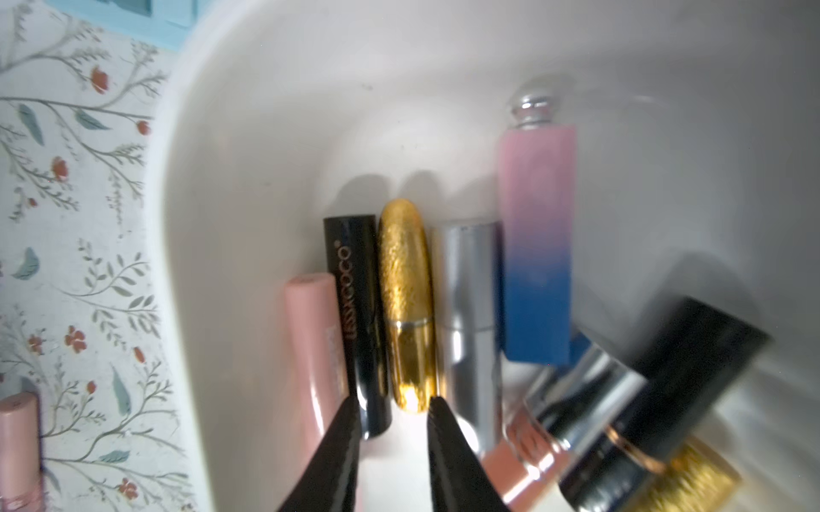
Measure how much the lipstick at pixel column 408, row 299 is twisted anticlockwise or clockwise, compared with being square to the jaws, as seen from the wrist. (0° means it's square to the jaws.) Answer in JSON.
{"direction": "anticlockwise", "degrees": 7}
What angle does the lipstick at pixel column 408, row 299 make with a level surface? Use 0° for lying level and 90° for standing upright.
3 degrees
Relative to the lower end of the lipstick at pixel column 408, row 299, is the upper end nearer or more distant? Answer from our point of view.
Nearer
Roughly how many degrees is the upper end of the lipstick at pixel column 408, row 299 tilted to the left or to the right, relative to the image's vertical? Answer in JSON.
{"direction": "left", "degrees": 6}
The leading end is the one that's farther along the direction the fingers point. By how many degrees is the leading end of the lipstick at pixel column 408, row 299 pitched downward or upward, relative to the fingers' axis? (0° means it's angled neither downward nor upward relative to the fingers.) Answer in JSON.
{"direction": "up", "degrees": 69}
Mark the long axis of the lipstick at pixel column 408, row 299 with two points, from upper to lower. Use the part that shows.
column 397, row 199 and column 419, row 412
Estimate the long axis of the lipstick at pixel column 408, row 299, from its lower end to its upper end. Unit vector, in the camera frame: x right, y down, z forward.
(-0.11, -0.99, -0.12)
